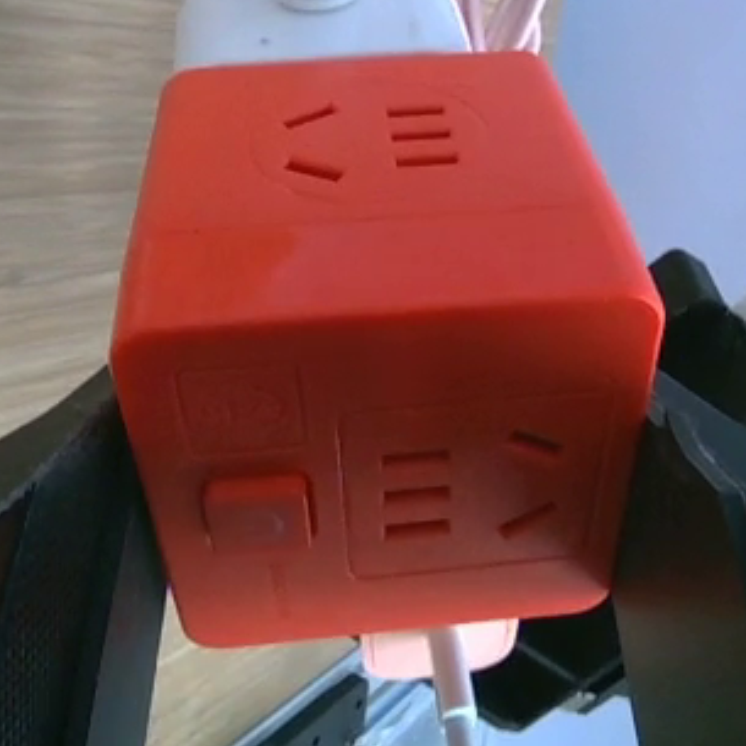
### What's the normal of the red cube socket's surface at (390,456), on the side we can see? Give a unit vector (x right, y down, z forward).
[0.08, 0.65, -0.76]

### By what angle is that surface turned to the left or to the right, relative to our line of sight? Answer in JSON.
{"direction": "right", "degrees": 8}

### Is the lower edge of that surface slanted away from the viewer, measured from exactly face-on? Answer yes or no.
yes

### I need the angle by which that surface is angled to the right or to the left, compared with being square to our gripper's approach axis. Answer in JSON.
{"direction": "right", "degrees": 6}

